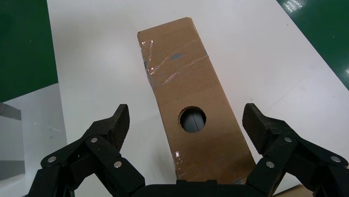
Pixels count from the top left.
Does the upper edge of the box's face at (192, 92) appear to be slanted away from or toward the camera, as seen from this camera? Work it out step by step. Normal (right, down, forward): [-0.07, -0.32, -0.94]
Result: away from the camera
